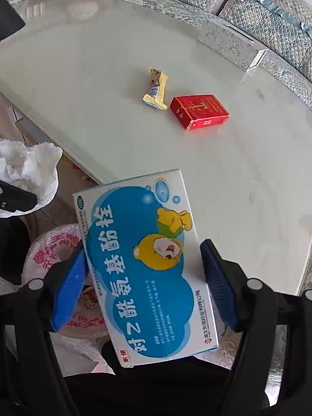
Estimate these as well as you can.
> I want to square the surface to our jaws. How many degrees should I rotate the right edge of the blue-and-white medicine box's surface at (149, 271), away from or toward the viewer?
0°
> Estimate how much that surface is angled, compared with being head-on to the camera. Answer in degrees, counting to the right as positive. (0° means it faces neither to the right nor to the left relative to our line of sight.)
1
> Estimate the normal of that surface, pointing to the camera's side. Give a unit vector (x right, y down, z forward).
(0.05, -0.09, -0.99)
